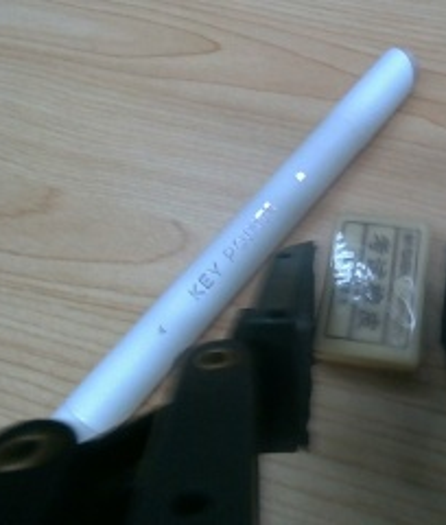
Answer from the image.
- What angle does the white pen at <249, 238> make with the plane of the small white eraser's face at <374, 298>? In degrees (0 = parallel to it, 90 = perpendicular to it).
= 1 deg
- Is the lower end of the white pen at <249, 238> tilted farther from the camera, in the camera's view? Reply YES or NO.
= NO
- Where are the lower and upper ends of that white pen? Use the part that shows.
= <72, 433> and <412, 58>
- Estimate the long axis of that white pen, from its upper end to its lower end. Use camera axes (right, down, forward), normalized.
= x=-0.66, y=0.74, z=-0.11
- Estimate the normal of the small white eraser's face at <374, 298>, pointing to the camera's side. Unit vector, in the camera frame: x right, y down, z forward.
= x=-0.26, y=-0.35, z=-0.90
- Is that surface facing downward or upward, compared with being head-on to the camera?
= up
